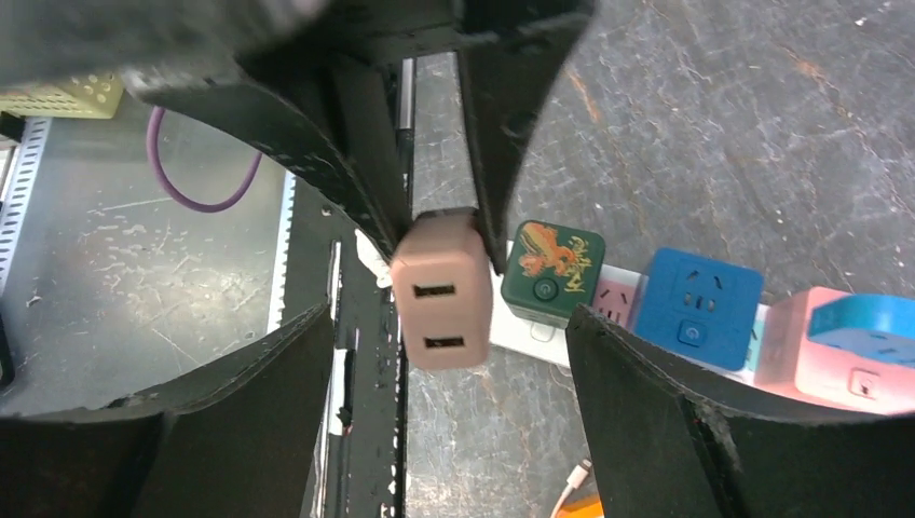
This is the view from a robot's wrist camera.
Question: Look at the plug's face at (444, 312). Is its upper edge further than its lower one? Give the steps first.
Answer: Normal (right, down, forward): [-0.07, 0.41, -0.91]
Result: no

